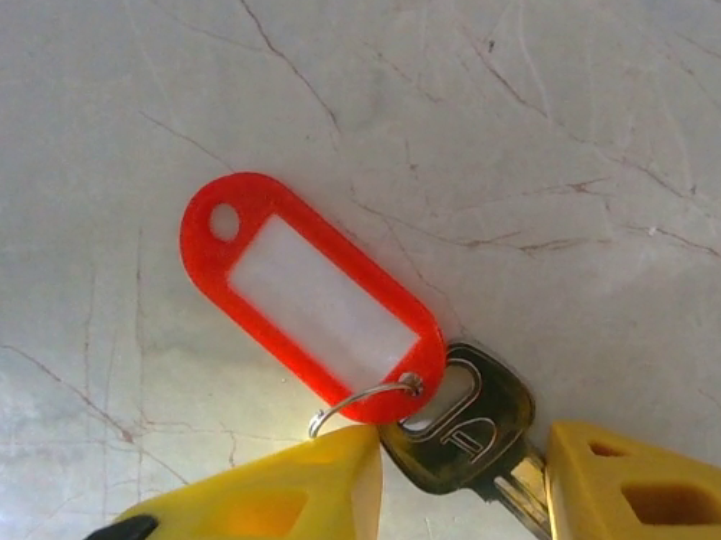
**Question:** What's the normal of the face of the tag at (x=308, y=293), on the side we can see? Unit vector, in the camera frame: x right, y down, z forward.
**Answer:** [-0.24, 0.22, -0.95]

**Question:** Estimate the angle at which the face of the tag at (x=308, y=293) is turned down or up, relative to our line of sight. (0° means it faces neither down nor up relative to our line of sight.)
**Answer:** 16° down

